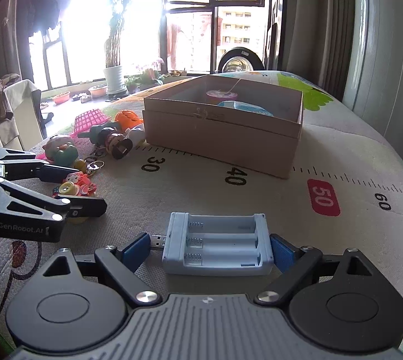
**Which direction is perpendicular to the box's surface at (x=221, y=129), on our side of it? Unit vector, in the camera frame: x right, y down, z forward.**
[-0.46, 0.52, -0.72]

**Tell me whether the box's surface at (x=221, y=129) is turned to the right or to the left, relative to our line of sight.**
Left

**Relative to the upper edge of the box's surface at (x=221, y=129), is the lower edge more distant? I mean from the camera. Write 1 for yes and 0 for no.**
1

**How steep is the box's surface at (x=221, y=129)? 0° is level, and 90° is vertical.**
87 degrees

